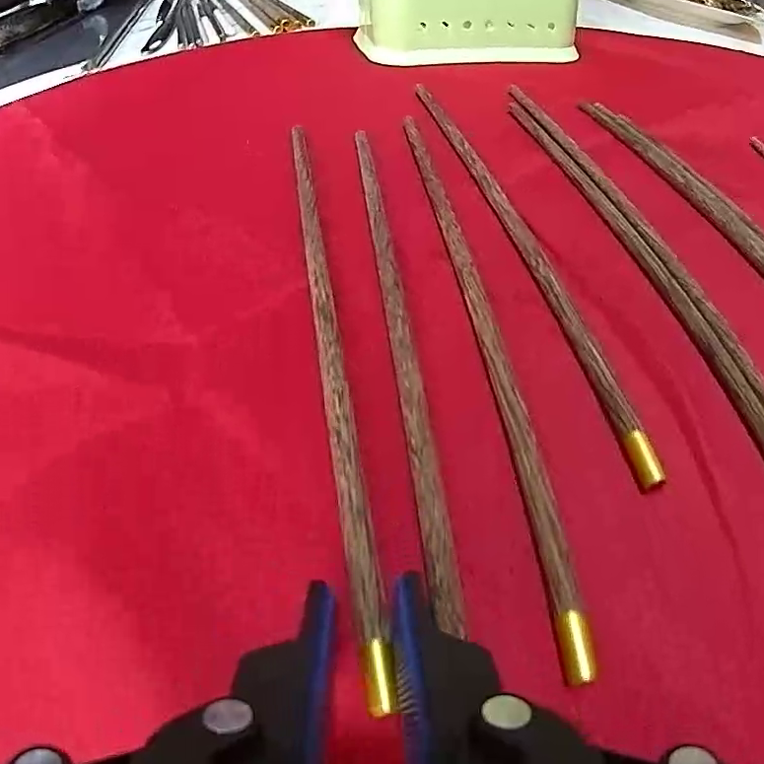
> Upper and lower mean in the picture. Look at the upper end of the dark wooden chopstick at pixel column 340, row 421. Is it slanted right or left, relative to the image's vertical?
left
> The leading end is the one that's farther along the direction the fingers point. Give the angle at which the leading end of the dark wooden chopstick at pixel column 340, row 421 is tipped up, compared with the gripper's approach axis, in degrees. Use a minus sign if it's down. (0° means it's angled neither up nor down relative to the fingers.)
41
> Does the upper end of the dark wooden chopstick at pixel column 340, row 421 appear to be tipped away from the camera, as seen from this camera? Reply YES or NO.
YES
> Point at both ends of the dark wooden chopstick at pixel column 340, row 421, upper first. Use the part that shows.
column 296, row 127 and column 386, row 715
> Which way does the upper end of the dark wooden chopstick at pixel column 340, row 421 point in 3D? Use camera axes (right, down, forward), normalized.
x=-0.16, y=-0.75, z=0.64
